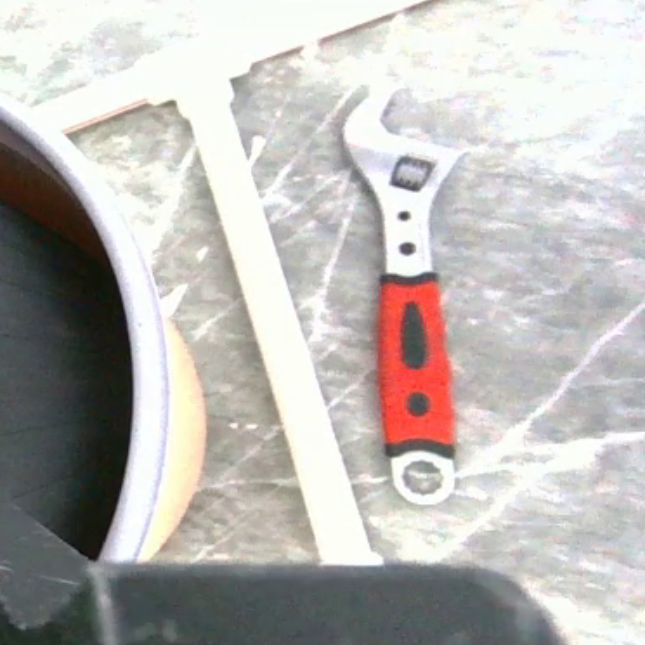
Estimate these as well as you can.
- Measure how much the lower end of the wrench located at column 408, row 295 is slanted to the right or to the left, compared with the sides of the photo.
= 4 degrees right
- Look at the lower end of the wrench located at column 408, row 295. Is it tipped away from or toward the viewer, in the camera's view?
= Toward
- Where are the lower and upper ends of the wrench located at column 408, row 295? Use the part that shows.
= column 424, row 503 and column 391, row 84
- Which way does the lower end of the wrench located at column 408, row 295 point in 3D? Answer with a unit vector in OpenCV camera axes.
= (0.06, 0.96, -0.26)
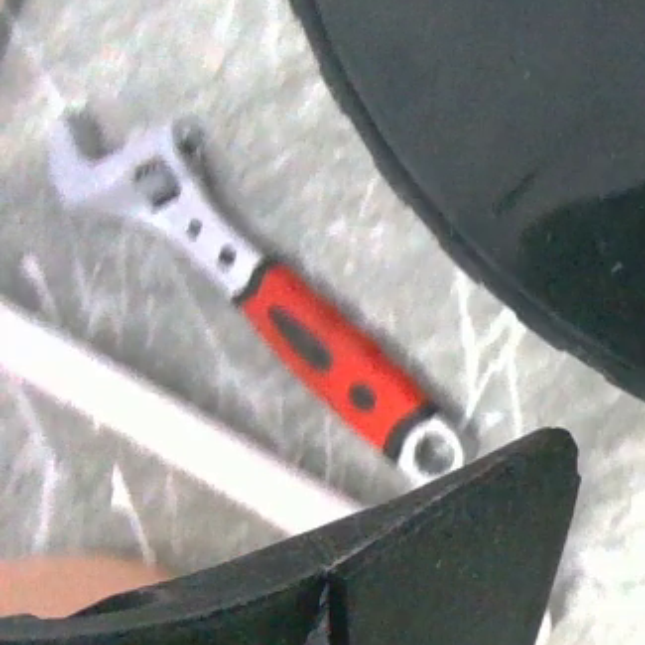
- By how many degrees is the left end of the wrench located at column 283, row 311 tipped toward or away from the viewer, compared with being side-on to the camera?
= 32 degrees away
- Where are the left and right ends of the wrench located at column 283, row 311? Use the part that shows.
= column 75, row 110 and column 451, row 474
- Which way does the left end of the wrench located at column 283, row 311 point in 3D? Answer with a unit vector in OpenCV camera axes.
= (-0.58, -0.66, 0.47)
